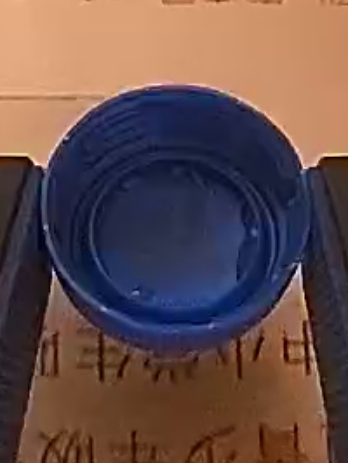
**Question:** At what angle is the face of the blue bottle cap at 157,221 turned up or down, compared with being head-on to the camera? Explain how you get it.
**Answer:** Normal (right, down, forward): [0.12, -0.08, -0.99]
Result: 5° up

